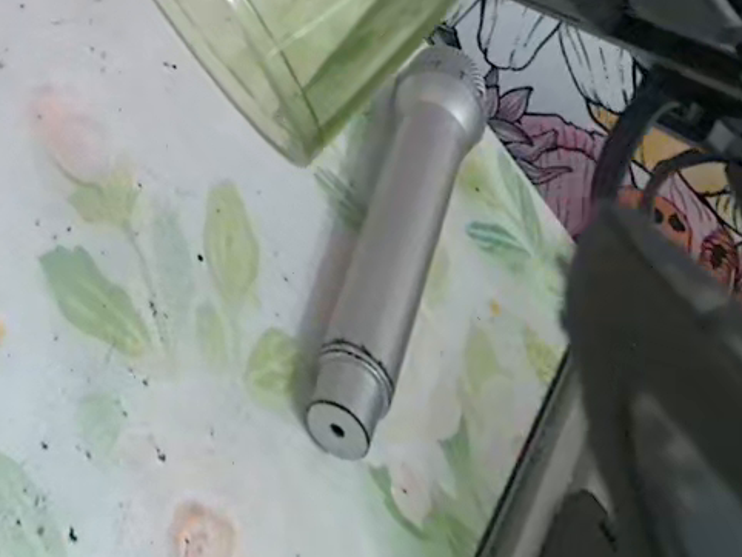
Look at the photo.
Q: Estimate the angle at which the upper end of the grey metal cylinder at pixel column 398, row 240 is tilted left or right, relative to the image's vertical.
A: right by 18°
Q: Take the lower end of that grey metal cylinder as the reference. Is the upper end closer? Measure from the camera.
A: no
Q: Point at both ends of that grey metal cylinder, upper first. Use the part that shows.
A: column 461, row 50 and column 327, row 451
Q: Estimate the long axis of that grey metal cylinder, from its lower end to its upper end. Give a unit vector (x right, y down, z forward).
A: (0.31, -0.68, 0.67)
